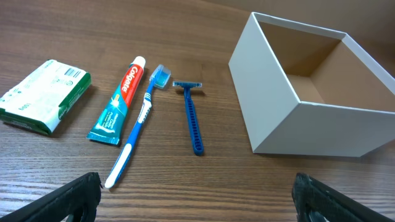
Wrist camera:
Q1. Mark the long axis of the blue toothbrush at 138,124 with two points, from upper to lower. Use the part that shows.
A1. 163,66 and 110,189

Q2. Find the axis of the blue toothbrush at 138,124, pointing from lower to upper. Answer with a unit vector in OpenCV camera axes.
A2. (0.15, -0.73, 0.66)

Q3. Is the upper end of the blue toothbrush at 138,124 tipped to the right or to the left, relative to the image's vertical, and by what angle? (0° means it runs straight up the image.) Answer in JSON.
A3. {"direction": "right", "degrees": 23}

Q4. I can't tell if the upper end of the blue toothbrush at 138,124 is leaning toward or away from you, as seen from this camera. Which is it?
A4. away

